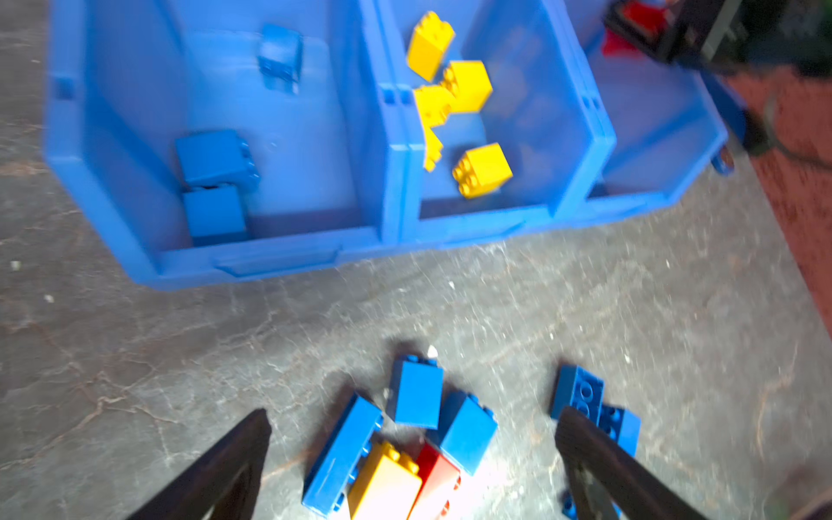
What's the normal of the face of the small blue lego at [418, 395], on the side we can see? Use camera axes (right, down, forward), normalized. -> x=0.29, y=-0.25, z=-0.92
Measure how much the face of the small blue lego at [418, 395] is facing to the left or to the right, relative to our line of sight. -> to the right by 18 degrees
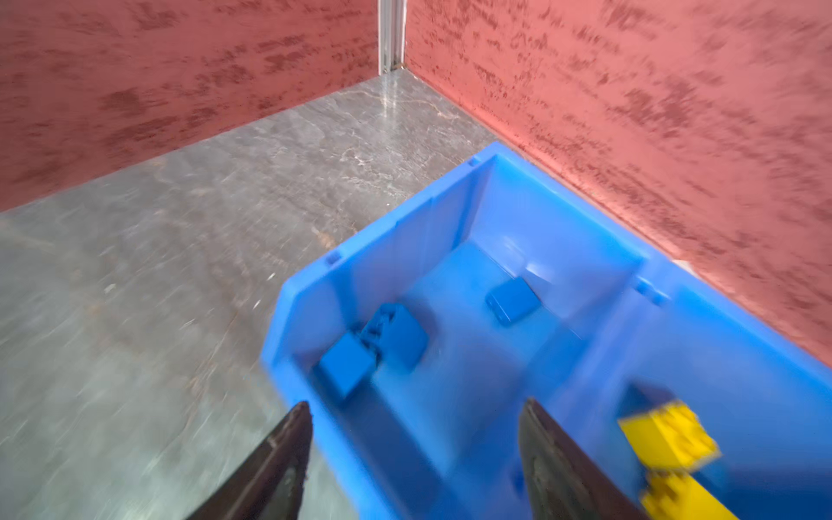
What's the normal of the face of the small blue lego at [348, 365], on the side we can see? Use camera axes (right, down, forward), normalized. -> x=0.10, y=-0.51, z=-0.85
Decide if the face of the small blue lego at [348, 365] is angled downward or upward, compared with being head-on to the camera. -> upward
